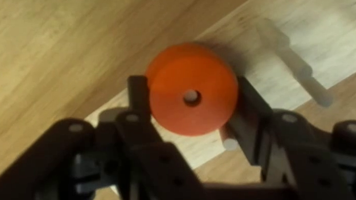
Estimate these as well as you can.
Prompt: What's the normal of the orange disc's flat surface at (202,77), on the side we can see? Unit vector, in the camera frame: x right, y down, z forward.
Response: x=0.13, y=0.26, z=-0.96

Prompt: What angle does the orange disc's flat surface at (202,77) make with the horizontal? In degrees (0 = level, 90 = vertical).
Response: 11 degrees

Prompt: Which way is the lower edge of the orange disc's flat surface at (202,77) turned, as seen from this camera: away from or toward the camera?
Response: away

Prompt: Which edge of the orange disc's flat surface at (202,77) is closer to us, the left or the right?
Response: left

